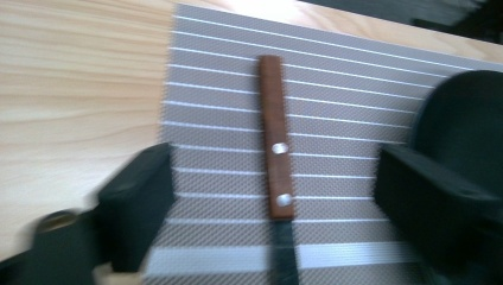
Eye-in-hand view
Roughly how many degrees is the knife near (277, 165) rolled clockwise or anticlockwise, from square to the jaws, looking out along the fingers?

3° anticlockwise

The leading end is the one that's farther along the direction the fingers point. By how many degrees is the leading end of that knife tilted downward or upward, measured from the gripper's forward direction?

54° up

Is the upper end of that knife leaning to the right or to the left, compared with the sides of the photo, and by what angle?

5° left

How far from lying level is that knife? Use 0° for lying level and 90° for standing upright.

2°

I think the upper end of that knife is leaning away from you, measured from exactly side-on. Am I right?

Yes

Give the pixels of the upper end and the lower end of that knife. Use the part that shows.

(268, 55) and (287, 284)

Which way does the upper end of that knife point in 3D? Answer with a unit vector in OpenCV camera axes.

(-0.05, -0.95, 0.32)

